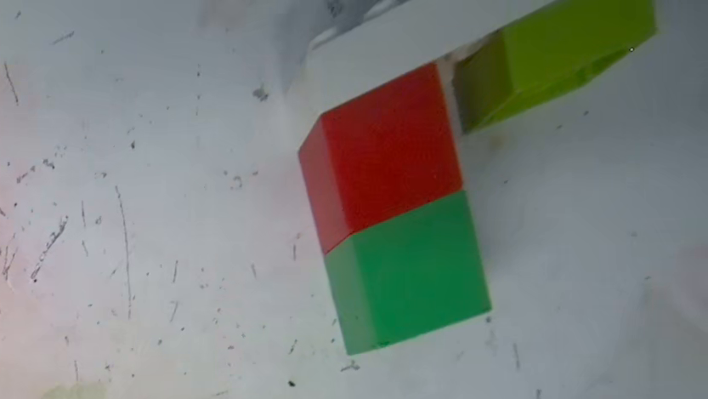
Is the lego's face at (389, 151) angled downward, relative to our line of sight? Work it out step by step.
Normal (right, down, forward): (0.21, -0.23, -0.95)
Result: no
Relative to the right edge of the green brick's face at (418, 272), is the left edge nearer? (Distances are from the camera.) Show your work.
Normal (right, down, forward): (0.23, -0.22, -0.95)
Result: yes
